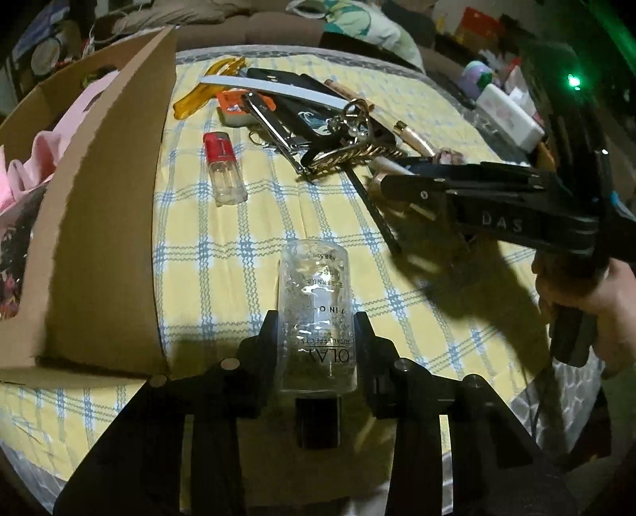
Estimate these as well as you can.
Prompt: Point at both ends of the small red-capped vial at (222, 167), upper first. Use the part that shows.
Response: (216, 130) and (231, 205)

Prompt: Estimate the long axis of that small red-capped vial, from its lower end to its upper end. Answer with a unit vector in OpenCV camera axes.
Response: (-0.34, -0.91, 0.24)

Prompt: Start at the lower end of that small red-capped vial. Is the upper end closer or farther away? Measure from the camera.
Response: Farther away.

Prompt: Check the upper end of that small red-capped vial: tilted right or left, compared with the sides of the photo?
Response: Left.

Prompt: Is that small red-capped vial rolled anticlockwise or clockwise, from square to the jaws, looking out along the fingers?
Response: Anticlockwise.

